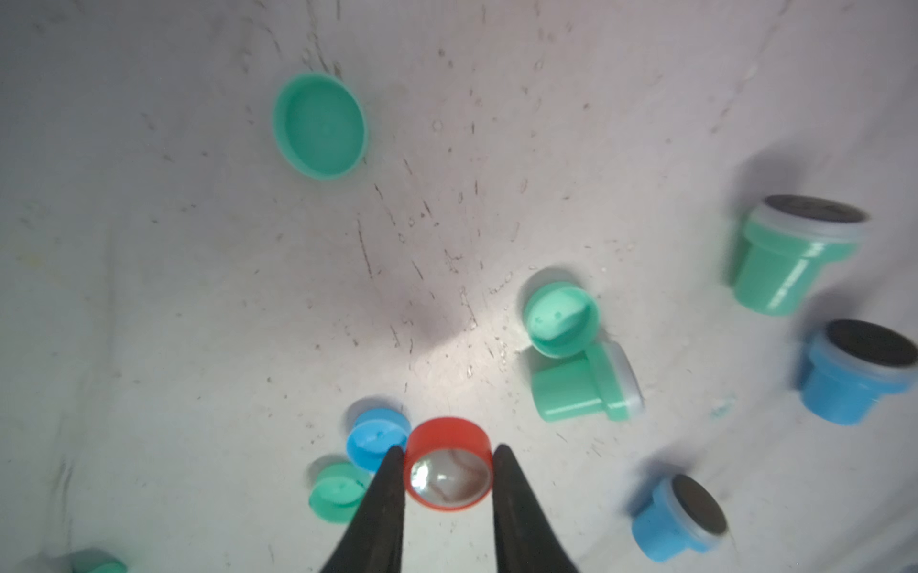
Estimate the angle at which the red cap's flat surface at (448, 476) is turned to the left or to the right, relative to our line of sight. 2 deg right
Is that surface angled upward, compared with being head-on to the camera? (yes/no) no
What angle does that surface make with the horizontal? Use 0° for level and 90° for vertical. 5 deg
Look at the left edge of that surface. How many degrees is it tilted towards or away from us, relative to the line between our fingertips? 2 deg towards
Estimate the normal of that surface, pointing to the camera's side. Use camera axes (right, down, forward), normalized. (0.06, 0.28, -0.96)
